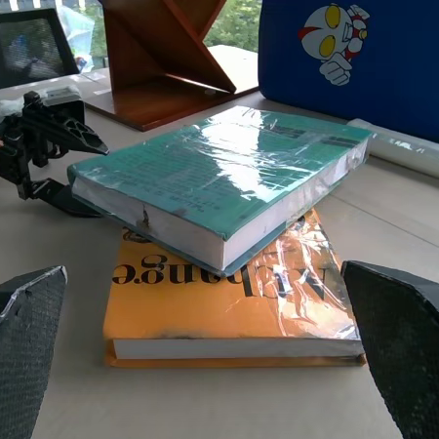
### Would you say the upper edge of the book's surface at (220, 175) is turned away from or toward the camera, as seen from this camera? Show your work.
Normal (right, down, forward): (0.03, -0.87, -0.50)
Result: away from the camera

